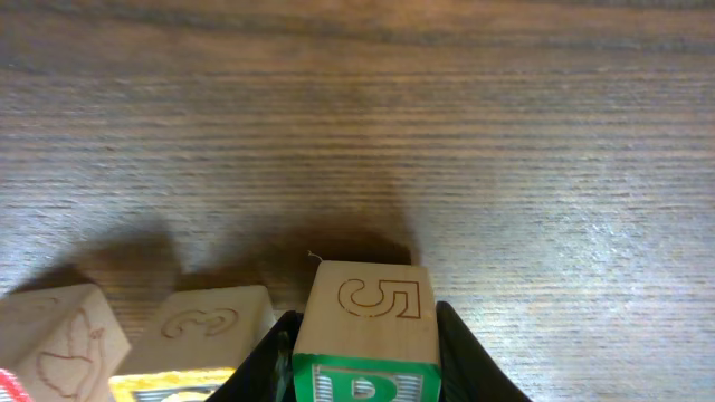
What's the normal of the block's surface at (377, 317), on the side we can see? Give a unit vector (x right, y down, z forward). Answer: [0.01, -0.86, -0.52]
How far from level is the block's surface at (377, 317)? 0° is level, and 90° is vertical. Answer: 81 degrees
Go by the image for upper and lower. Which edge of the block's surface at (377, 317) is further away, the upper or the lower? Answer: the upper edge
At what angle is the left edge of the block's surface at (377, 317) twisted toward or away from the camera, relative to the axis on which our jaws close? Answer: 0 degrees
